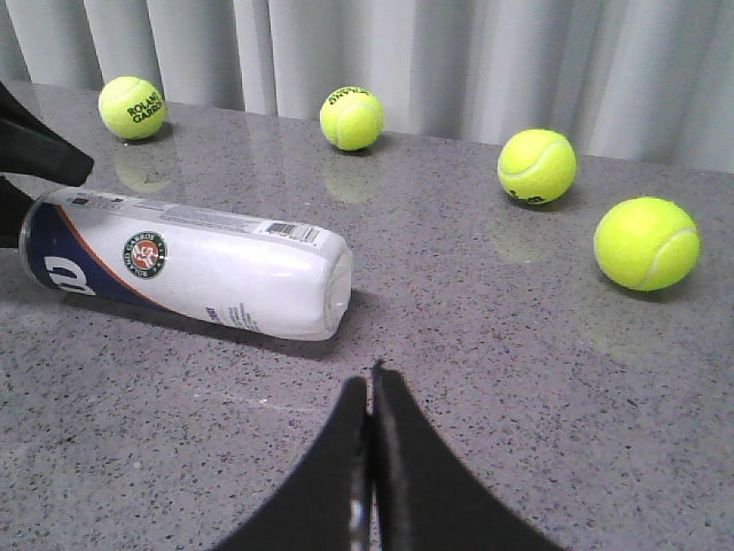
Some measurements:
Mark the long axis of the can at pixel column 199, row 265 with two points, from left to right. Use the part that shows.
column 21, row 227 and column 350, row 296
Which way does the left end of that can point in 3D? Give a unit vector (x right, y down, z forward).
x=-0.96, y=-0.19, z=0.21
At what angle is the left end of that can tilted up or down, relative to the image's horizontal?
Up by 12 degrees
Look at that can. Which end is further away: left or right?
Left
